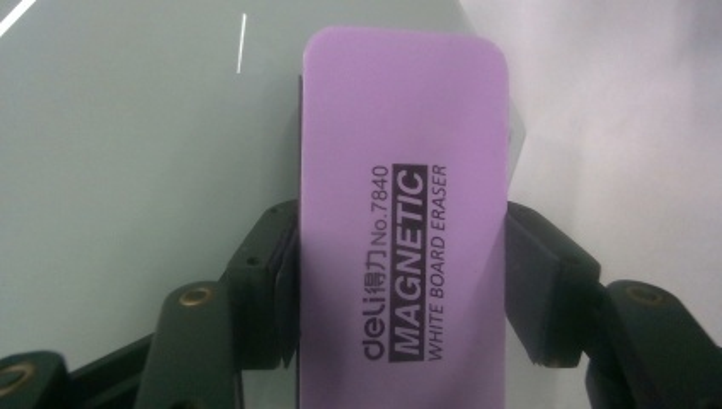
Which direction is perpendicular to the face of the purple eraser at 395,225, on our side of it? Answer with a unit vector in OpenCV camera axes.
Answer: x=0.09, y=-0.04, z=-0.99
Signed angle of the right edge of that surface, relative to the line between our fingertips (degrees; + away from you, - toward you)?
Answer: 5
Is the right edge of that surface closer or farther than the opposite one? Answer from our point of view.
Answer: farther
